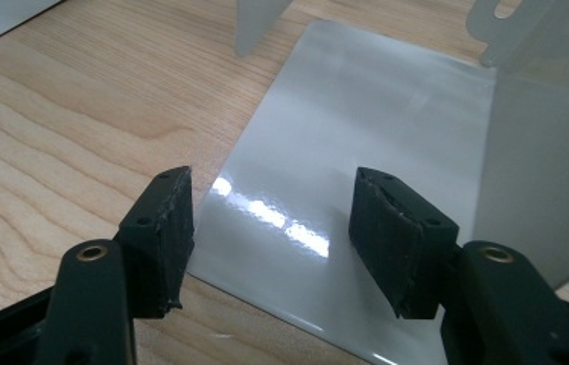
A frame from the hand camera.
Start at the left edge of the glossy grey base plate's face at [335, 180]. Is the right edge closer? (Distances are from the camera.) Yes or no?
no
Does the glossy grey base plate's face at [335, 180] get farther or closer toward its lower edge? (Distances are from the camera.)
closer
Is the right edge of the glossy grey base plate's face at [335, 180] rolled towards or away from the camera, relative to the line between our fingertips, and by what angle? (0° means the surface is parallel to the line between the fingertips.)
0°
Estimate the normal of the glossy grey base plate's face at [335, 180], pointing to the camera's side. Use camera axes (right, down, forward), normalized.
[0.11, -0.49, -0.87]
